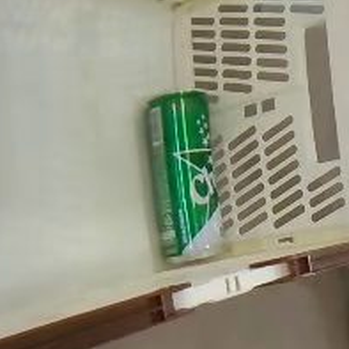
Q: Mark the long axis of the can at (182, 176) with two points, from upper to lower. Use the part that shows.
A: (174, 93) and (195, 259)
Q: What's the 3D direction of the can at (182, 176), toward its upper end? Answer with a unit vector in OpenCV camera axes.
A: (-0.15, -0.98, 0.09)
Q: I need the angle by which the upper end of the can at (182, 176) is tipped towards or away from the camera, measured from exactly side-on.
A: 5° away from the camera
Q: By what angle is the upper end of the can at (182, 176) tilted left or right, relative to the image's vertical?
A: 7° left
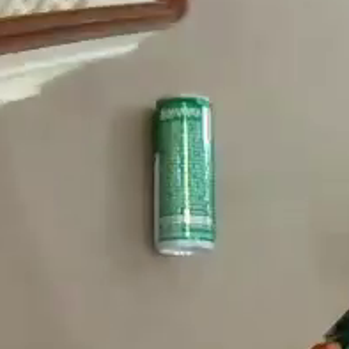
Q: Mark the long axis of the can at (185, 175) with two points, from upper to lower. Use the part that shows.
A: (184, 96) and (186, 254)
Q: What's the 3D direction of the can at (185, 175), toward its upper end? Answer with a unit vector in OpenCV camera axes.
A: (-0.01, -0.97, 0.24)
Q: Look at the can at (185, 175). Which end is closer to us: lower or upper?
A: The lower end
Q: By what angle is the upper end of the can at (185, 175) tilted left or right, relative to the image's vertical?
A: 1° left
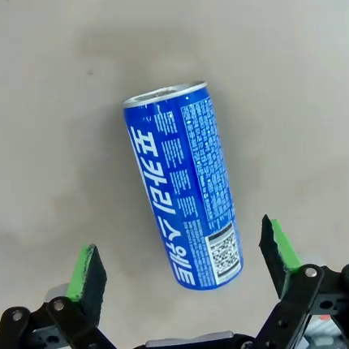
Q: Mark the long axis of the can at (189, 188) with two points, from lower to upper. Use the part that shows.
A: (213, 289) and (163, 87)
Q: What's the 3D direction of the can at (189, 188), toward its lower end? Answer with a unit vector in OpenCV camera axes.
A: (0.24, 0.91, 0.35)
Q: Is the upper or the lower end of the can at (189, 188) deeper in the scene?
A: The lower end
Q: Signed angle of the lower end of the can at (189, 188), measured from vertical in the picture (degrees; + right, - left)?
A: 14
